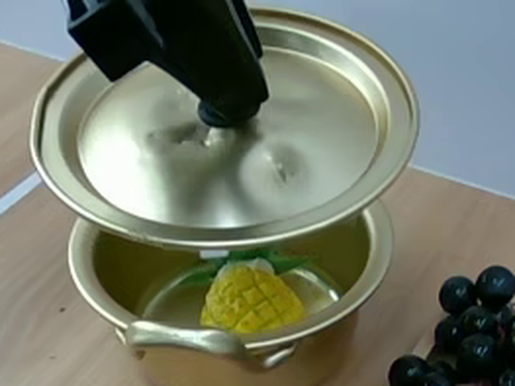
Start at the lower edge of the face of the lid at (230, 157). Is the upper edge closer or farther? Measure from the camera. farther
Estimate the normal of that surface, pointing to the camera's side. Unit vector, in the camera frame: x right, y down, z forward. [-0.06, -0.77, -0.63]
